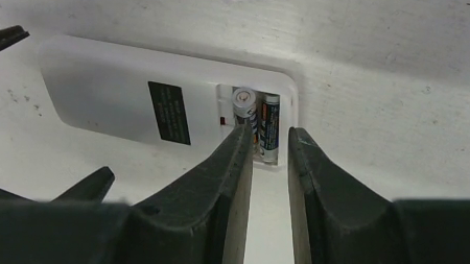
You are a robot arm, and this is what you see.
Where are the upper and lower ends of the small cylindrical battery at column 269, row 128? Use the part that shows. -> column 271, row 94 and column 268, row 163
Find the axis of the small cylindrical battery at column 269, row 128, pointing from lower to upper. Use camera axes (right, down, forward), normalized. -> x=-0.02, y=-0.76, z=-0.65
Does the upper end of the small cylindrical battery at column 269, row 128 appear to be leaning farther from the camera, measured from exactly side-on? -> nope
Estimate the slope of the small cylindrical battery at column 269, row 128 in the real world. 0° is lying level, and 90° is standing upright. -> 2 deg
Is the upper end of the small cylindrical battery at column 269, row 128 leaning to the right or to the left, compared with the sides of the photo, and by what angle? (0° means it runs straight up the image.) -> 2 deg right
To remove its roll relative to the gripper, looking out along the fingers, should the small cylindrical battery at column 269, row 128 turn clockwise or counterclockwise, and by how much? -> turn it 2 deg CCW
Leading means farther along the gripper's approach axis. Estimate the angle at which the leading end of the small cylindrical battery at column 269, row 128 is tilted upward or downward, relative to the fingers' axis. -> 74 deg up
